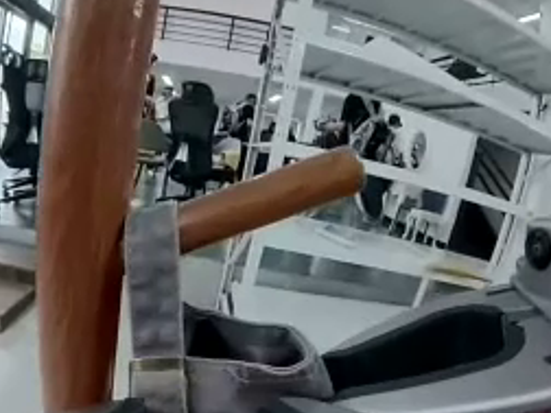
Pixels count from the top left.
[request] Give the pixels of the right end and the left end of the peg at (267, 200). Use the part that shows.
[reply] (363, 164) and (174, 234)
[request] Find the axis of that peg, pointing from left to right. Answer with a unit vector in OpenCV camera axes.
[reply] [0.92, -0.34, 0.19]
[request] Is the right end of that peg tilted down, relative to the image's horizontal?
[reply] no
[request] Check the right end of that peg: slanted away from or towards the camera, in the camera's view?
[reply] away
